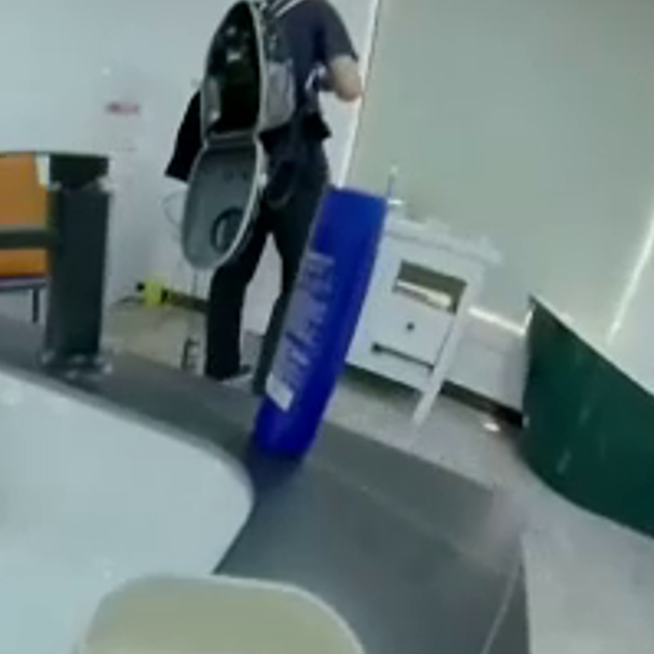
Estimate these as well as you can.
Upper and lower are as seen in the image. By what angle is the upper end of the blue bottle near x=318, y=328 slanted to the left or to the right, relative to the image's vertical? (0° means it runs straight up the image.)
To the right by 18°.
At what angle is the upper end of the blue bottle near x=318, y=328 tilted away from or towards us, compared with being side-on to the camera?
Towards us by 16°.
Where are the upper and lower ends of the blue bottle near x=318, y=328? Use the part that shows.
x=359, y=191 and x=274, y=455
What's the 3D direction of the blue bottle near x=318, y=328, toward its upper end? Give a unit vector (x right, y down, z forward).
x=0.30, y=-0.92, z=-0.25
